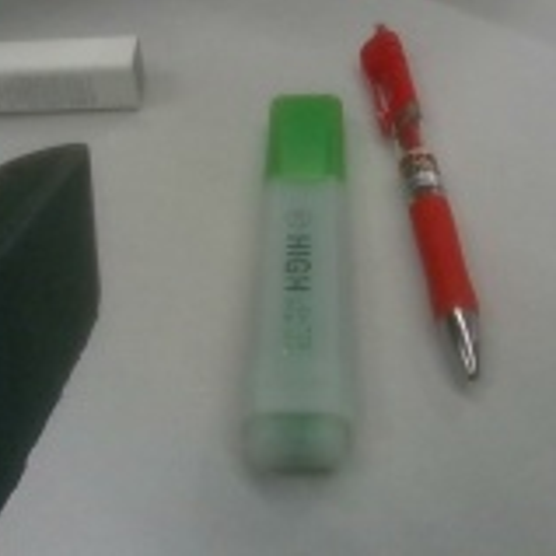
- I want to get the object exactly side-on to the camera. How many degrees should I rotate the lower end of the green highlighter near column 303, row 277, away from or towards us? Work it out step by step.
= Ends: lower column 296, row 474; upper column 309, row 95
Axis, upper to lower (right, down, forward): x=-0.05, y=0.77, z=-0.63
Result: turn it away from us by 42°
